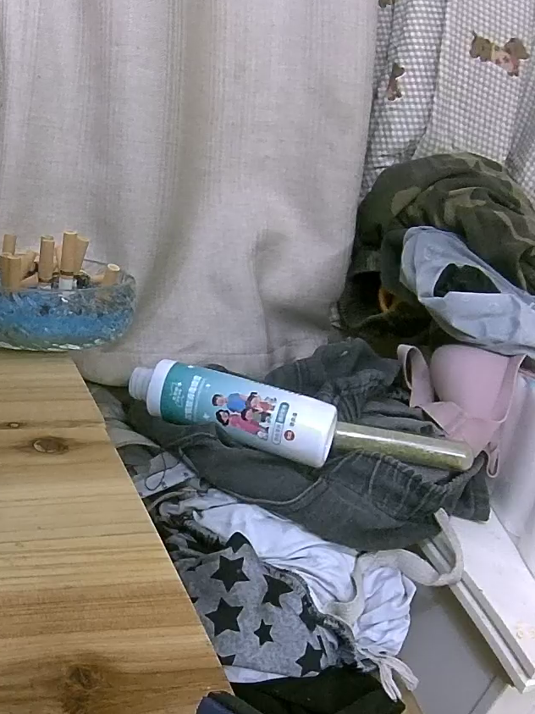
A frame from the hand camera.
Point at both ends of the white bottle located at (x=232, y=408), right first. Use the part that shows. (x=332, y=443) and (x=130, y=377)
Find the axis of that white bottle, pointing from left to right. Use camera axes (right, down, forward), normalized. (0.95, 0.26, -0.17)
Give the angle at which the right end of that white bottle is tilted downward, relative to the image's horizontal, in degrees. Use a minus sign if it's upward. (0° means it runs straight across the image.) 18
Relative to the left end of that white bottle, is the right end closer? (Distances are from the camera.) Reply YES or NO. YES
